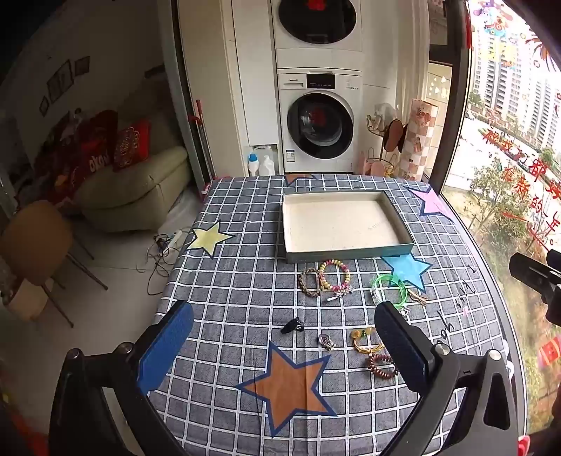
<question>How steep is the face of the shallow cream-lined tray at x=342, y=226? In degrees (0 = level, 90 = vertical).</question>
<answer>0°</answer>
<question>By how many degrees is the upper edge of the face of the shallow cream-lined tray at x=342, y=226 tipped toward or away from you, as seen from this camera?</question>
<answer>away by 48°</answer>
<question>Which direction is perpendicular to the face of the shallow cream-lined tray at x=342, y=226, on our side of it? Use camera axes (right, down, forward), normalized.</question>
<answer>x=-0.08, y=-0.73, z=-0.68</answer>
